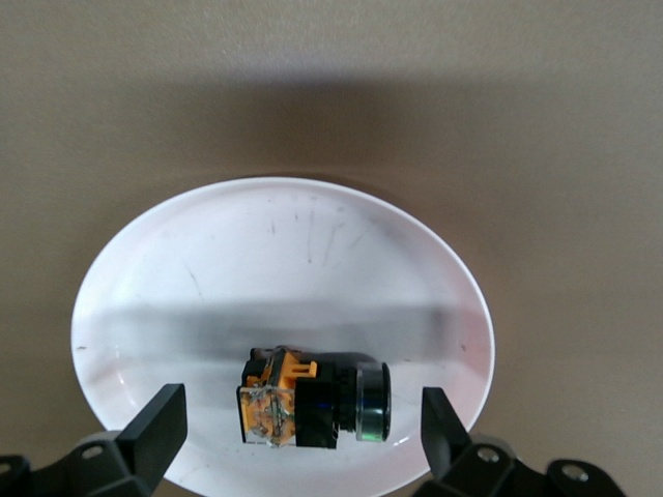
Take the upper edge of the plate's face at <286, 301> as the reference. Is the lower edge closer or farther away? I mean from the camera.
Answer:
farther away
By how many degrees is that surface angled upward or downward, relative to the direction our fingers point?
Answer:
17° downward
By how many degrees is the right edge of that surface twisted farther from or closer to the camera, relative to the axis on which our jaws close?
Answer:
1° closer to the camera
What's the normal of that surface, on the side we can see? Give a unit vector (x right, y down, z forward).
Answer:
(0.00, 0.40, -0.92)
